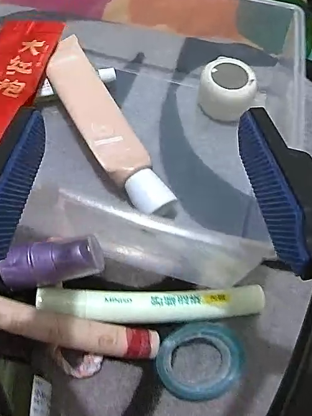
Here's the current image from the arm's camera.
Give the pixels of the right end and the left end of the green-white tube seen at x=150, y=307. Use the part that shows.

x=264, y=297 and x=36, y=301

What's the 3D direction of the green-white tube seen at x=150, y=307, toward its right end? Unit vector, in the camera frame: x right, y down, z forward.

x=0.99, y=0.02, z=0.16

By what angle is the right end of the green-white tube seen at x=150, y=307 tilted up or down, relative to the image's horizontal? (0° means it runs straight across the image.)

1 degree up

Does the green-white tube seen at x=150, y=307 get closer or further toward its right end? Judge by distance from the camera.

Further

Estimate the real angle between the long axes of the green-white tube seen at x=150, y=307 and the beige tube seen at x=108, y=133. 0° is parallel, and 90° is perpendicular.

62 degrees

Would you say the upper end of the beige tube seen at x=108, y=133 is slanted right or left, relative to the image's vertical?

Left

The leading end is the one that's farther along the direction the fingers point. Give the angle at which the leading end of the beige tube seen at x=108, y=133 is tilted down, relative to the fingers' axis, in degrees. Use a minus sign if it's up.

-23

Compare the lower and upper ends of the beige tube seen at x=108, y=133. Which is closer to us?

The lower end

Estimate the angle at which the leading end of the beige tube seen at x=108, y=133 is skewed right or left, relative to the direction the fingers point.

32 degrees left

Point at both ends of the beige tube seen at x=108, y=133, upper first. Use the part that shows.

x=54, y=44 and x=165, y=220

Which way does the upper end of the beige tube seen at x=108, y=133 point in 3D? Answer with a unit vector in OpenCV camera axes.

x=-0.52, y=-0.79, z=0.33

